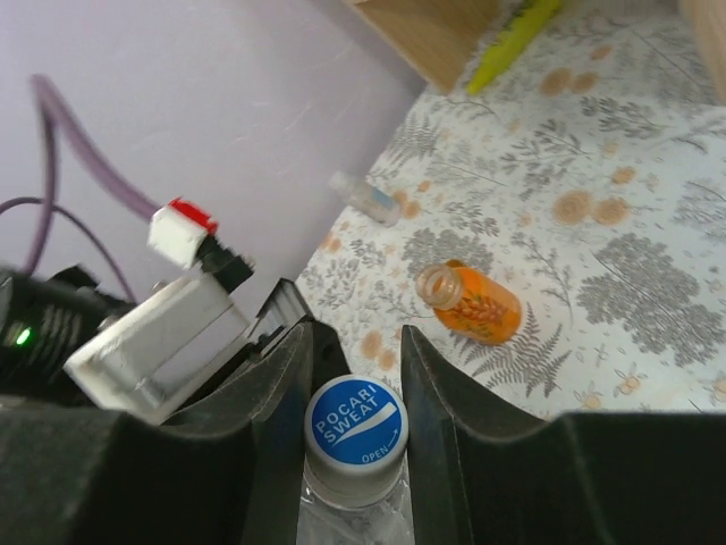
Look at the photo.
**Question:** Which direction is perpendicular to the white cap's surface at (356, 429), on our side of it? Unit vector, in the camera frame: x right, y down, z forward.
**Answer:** x=0.03, y=-0.64, z=-0.77

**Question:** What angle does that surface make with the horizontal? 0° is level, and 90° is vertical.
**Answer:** 48°

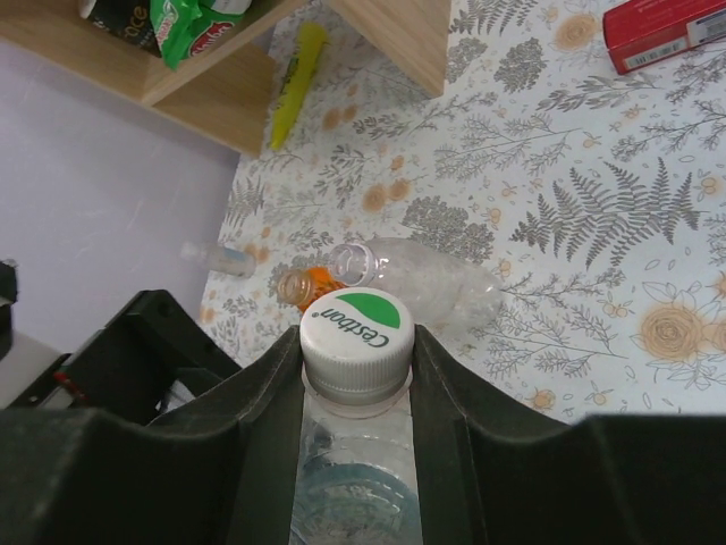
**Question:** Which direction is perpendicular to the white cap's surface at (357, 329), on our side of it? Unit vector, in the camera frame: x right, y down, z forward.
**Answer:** x=0.01, y=-0.80, z=-0.60

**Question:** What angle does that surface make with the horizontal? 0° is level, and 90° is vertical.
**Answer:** 53°

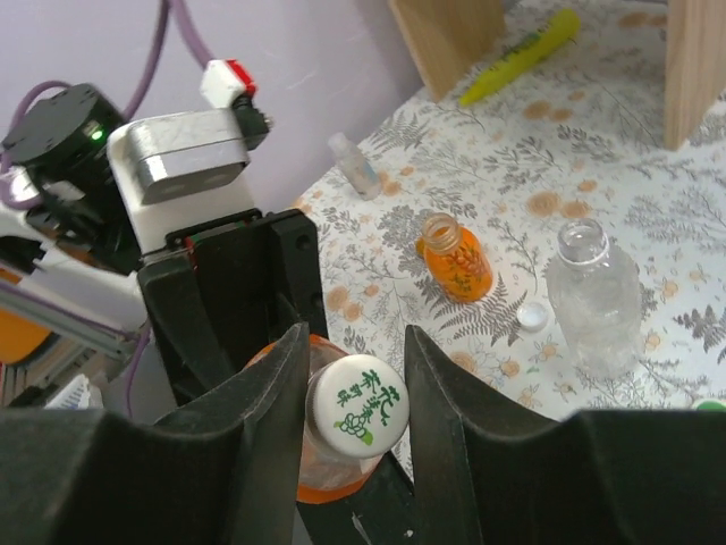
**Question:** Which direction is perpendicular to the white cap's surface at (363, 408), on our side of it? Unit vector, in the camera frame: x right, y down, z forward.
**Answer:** x=0.30, y=-0.33, z=-0.90

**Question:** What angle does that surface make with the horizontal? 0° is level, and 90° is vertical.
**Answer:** 47°

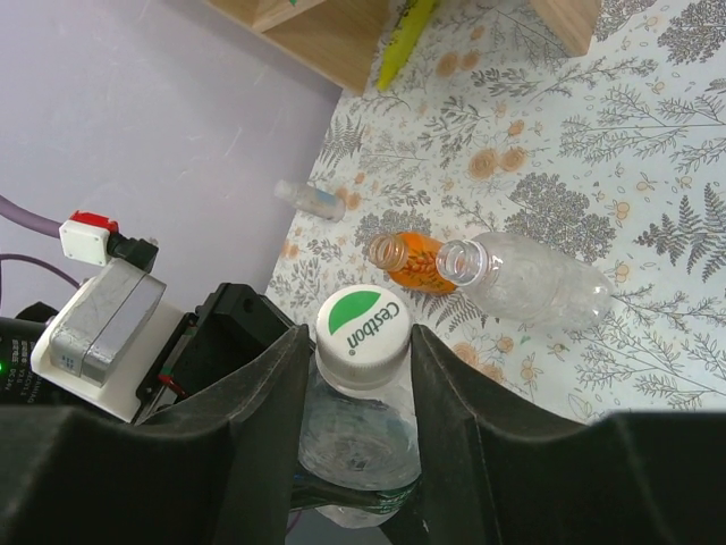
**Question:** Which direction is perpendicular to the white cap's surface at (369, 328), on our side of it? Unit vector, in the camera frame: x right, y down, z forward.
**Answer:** x=0.05, y=-0.47, z=-0.88

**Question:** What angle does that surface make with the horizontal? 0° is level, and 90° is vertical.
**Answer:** 51°

